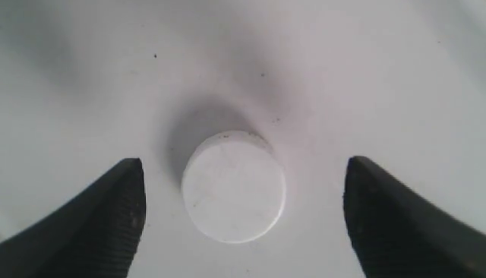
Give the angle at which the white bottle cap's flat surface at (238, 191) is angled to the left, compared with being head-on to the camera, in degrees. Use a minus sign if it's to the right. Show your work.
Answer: Normal (right, down, forward): [0.04, 0.22, -0.97]
Result: -2
